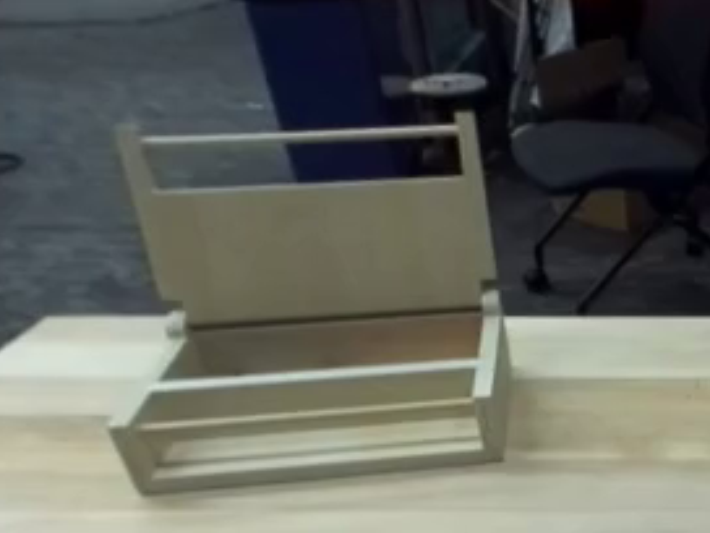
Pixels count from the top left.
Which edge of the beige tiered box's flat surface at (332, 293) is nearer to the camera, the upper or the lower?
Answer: The upper edge.
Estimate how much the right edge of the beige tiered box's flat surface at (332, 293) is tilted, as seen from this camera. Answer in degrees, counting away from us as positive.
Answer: -14
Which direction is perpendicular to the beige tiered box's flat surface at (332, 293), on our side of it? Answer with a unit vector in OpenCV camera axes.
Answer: x=-0.21, y=0.24, z=-0.95
